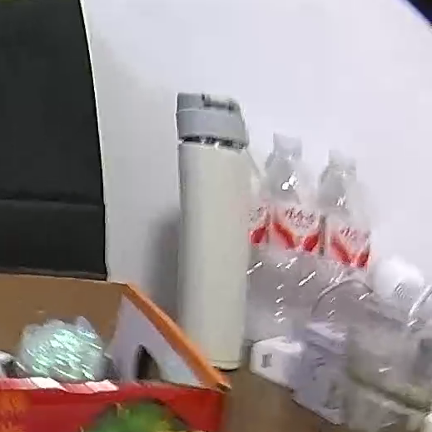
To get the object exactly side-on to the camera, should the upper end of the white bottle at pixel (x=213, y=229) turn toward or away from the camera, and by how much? Turn it away from the camera by 3°
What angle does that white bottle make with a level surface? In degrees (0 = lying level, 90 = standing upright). 88°
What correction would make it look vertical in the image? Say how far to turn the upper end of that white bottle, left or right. 0°
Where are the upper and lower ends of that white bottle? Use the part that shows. (x=206, y=95) and (x=204, y=365)
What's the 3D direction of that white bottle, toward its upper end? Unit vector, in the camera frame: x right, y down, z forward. [0.09, -1.00, -0.02]
